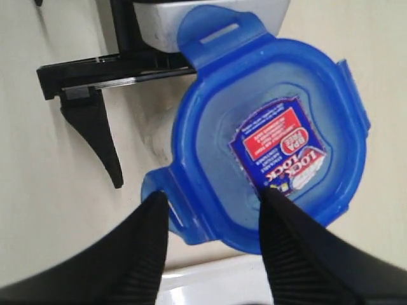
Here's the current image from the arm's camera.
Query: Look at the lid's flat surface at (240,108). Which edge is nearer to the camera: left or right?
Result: Left
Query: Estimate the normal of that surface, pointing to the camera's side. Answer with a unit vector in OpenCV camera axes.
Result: (0.32, -0.02, -0.95)
